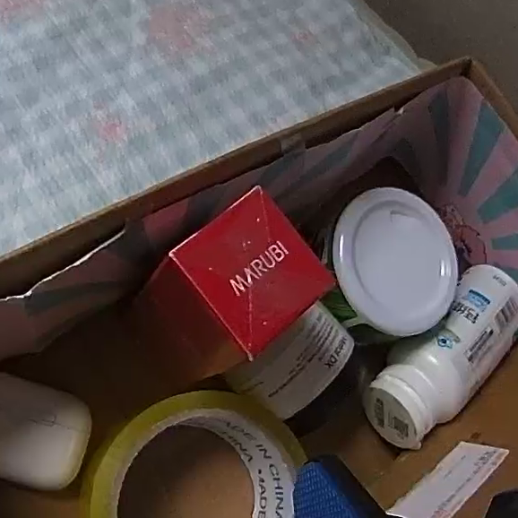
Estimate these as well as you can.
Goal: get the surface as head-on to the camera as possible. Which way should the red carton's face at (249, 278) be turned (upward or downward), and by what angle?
turn it downward by 17°
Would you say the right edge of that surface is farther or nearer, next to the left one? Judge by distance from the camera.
farther
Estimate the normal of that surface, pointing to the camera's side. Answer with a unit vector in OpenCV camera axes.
(0.37, -0.31, -0.88)
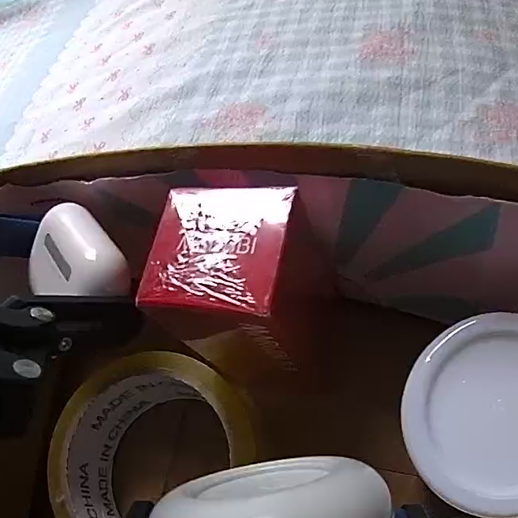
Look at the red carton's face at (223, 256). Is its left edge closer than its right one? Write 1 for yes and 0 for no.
0
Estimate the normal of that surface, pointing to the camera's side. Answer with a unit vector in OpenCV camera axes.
(-0.26, -0.48, -0.84)
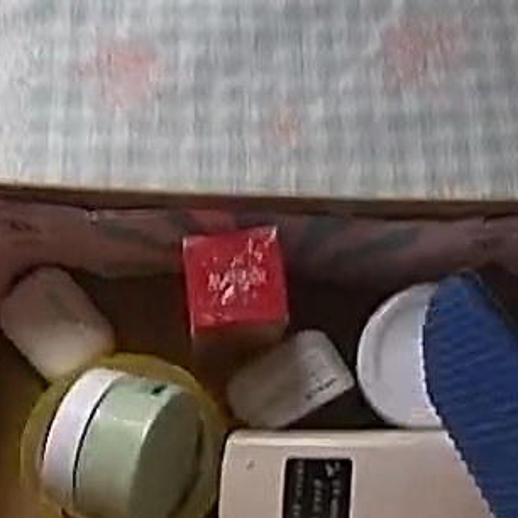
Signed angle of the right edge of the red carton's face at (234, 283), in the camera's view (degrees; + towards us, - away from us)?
-2
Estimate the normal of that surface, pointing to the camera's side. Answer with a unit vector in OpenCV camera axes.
(0.05, -0.26, -0.97)
